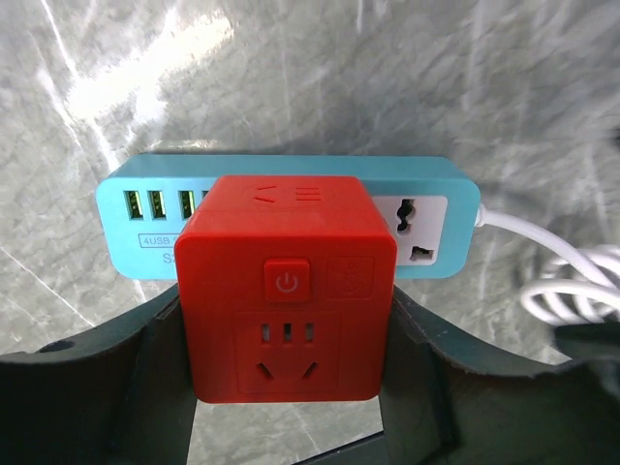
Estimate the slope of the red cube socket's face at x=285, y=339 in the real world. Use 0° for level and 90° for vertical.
3 degrees
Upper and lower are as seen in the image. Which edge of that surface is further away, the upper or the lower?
lower
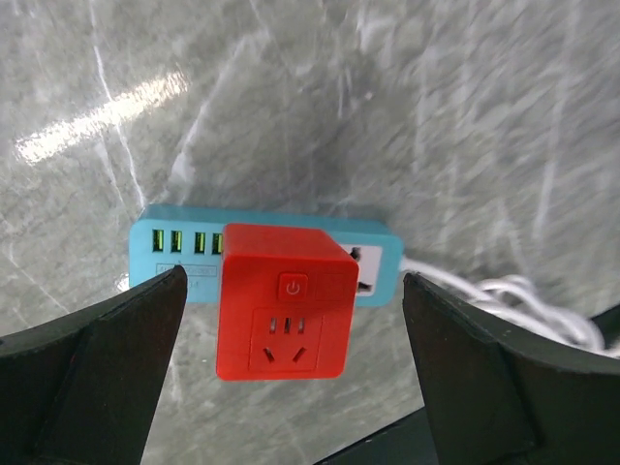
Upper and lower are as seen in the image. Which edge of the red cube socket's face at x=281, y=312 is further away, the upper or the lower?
lower
